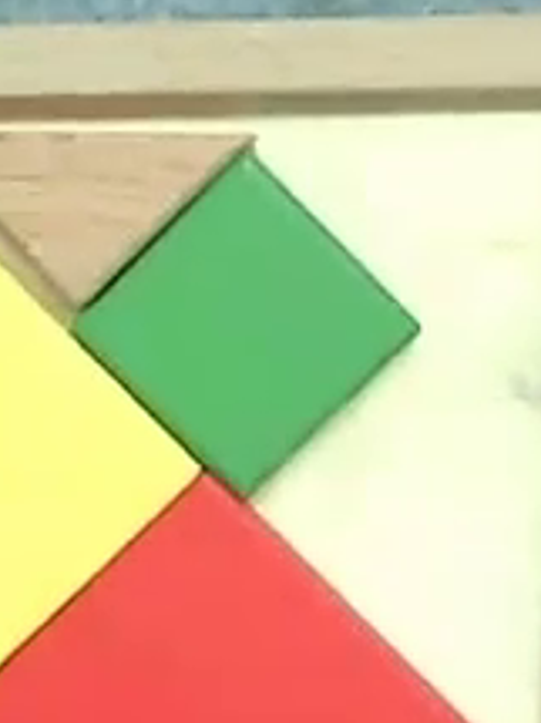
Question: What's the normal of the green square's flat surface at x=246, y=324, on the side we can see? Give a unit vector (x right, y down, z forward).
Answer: x=0.01, y=0.11, z=-0.99

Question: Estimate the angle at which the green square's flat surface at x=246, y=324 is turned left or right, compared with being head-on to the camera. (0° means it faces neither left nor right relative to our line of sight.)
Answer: 0°.

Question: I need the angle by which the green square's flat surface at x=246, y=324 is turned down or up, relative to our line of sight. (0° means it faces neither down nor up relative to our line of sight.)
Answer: Down by 5°.

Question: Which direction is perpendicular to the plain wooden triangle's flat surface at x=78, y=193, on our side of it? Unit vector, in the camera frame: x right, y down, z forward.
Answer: x=-0.03, y=0.11, z=-0.99

